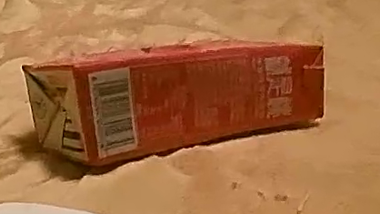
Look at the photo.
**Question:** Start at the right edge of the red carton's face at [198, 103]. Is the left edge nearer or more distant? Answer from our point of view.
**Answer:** Nearer.

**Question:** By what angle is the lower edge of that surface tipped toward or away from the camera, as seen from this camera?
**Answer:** 6 degrees away from the camera.

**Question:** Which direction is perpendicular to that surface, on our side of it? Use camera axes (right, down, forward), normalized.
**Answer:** [0.58, 0.08, -0.81]

